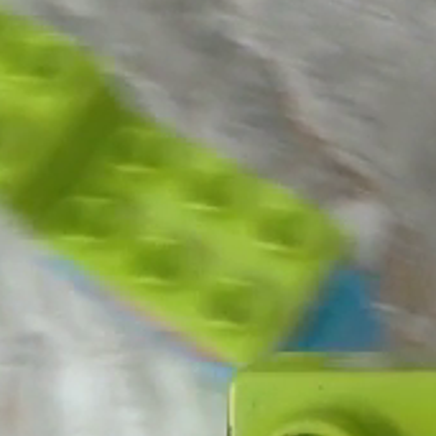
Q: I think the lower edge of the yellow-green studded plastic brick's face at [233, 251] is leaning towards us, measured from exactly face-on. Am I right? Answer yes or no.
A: yes
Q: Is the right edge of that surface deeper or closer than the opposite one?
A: closer
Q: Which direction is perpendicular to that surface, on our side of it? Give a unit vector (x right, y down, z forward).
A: (-0.19, -0.37, -0.91)
